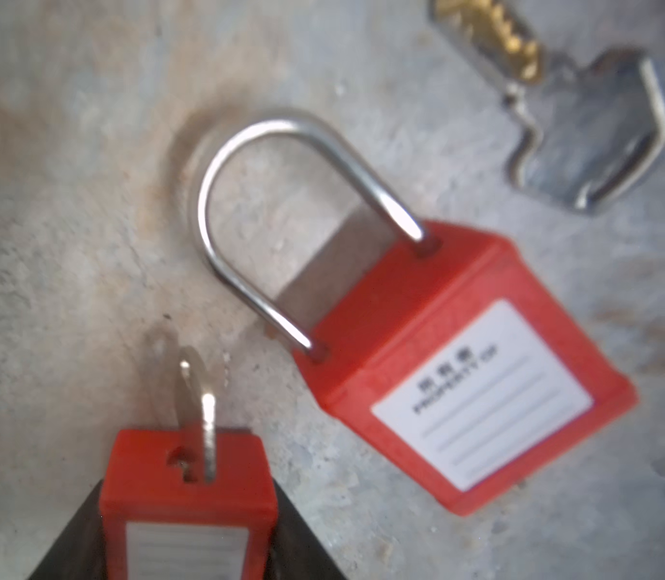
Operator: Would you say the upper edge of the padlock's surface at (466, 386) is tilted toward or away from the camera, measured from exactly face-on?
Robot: toward
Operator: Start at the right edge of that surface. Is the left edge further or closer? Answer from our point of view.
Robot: closer
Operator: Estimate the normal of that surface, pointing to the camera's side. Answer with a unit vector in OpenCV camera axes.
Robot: [0.36, 0.33, -0.87]
